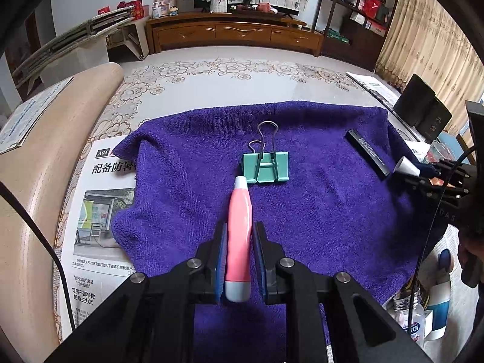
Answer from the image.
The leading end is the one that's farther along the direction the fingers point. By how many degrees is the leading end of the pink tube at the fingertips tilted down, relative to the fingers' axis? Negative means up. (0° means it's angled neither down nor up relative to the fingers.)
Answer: -45
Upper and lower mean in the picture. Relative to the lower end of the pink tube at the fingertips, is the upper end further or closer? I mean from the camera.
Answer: further
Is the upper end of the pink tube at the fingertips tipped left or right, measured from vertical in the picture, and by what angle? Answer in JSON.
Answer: {"direction": "right", "degrees": 3}
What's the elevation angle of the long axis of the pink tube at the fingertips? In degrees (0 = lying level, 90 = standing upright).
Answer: 4 degrees
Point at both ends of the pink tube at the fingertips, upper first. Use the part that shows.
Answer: [241, 176] and [235, 302]
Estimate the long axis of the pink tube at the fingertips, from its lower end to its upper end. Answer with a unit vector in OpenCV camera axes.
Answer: [0.03, -0.87, 0.50]
